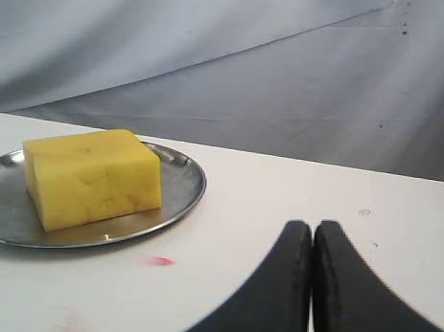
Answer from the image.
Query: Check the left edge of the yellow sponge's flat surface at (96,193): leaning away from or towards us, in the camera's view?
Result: towards
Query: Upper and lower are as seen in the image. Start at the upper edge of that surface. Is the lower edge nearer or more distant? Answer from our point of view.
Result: more distant
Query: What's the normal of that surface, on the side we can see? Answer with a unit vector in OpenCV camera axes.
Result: x=0.44, y=0.33, z=-0.83
